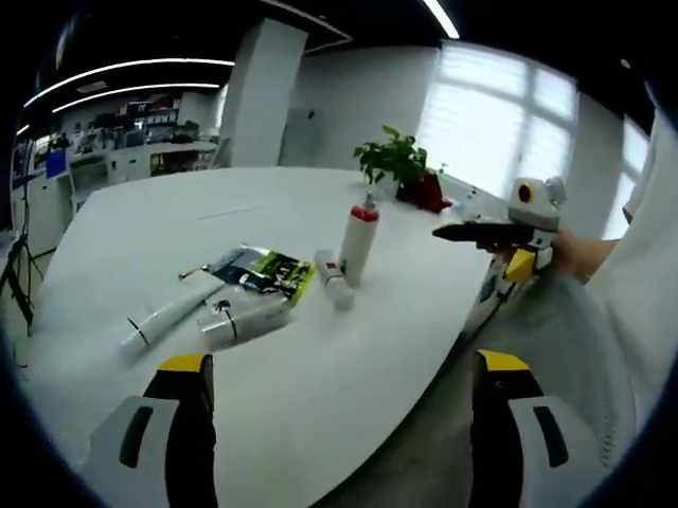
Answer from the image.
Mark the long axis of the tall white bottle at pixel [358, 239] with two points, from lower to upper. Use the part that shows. [346, 286] and [369, 192]
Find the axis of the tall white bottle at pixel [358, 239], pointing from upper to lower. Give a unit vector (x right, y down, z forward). x=-0.19, y=0.89, z=0.42
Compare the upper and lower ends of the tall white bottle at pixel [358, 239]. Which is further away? lower
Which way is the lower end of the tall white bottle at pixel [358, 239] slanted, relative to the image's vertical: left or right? left
